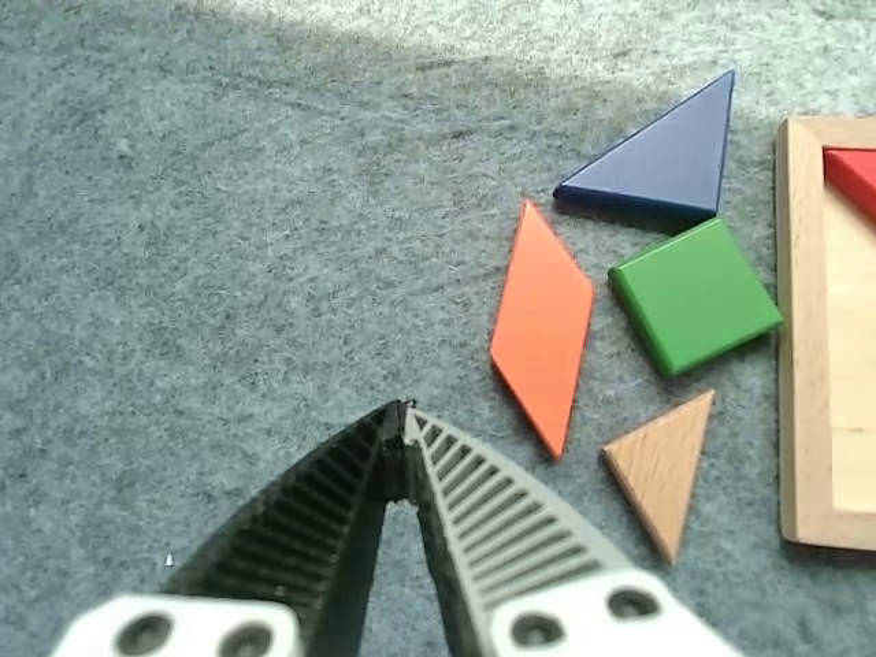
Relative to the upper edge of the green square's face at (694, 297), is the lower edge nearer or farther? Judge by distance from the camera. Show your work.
Normal (right, down, forward): (-0.08, -0.20, -0.98)
Result: Nearer
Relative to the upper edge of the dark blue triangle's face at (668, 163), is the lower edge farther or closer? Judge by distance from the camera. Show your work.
Normal (right, down, forward): (-0.07, -0.19, -0.98)
Result: Closer
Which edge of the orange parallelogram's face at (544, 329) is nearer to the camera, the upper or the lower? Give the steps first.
Normal (right, down, forward): (-0.09, -0.19, -0.98)
Result: Lower
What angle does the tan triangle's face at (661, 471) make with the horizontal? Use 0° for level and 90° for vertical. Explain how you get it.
Normal (right, down, forward): (-0.07, -0.20, -0.98)
Up: (-0.08, -0.20, -0.98)
Result: 0°
